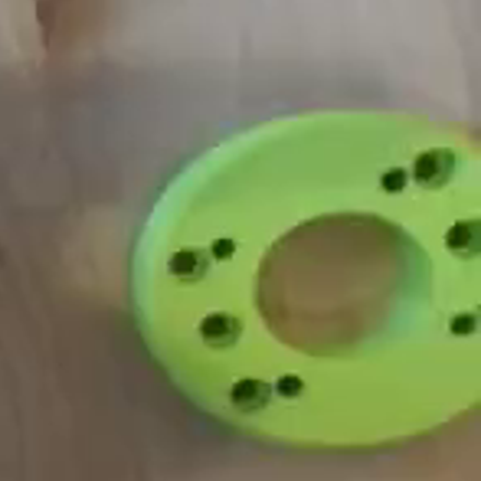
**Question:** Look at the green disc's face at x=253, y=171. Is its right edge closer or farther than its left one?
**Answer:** farther

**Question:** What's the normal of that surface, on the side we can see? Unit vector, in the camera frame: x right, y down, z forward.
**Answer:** (0.26, 0.04, -0.97)

